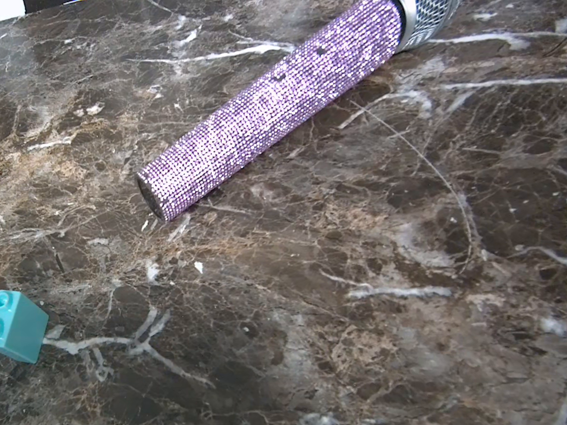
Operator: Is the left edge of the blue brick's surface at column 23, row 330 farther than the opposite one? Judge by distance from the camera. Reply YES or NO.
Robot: NO
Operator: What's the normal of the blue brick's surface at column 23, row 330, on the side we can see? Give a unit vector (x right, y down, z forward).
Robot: (0.99, 0.08, 0.14)
